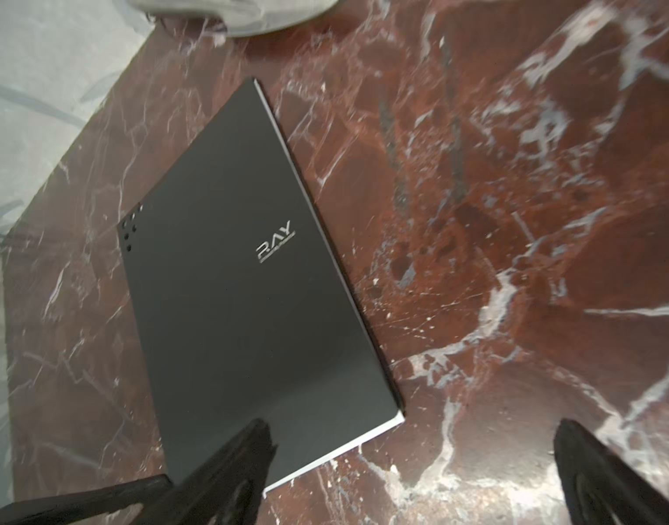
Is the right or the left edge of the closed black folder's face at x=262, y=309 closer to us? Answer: the right edge
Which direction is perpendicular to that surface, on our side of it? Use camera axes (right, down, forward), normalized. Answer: [-0.61, -0.08, -0.79]
